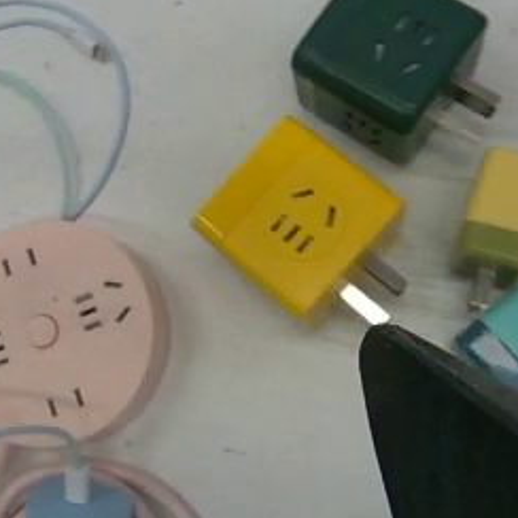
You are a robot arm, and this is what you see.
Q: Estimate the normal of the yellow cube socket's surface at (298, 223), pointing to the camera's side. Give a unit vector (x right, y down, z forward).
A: (-0.14, -0.20, -0.97)
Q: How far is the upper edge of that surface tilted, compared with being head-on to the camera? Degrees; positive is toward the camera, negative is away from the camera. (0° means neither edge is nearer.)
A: -14
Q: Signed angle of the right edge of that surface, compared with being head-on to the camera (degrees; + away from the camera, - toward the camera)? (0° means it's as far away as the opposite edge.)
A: -5
